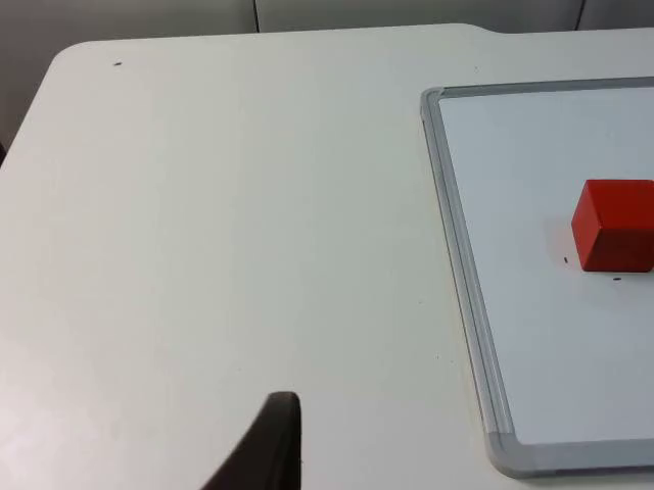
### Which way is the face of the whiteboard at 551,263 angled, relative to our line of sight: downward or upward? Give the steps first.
Normal (right, down, forward): [-0.06, -0.66, -0.74]
Result: up

